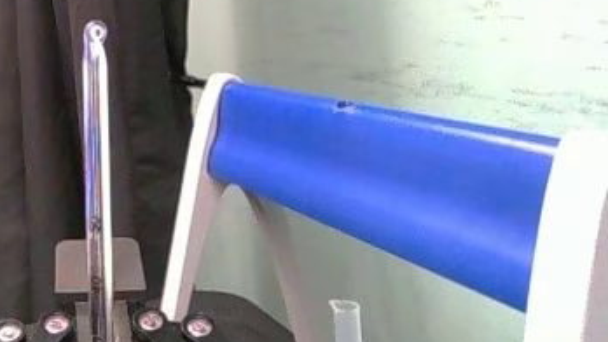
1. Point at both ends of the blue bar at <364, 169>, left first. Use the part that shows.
<214, 120> and <548, 229>
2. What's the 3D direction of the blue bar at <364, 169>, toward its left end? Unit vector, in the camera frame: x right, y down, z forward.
x=-0.57, y=-0.20, z=0.80
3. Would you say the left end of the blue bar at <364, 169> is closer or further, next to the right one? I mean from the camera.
Further
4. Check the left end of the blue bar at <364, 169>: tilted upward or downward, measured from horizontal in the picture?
Up
